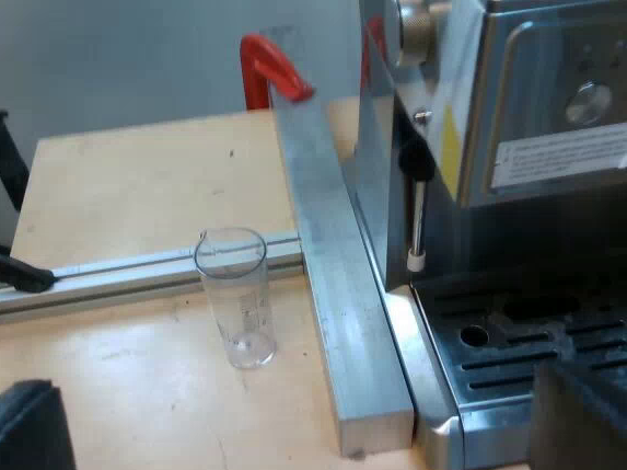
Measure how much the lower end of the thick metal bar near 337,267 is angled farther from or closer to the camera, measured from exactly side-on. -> Closer by 48°.
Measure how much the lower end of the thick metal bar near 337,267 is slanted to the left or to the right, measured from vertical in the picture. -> Right by 13°.
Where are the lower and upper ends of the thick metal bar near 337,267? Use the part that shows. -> 380,452 and 295,84
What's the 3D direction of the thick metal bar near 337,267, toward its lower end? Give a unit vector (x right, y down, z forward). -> [0.14, 0.67, -0.73]
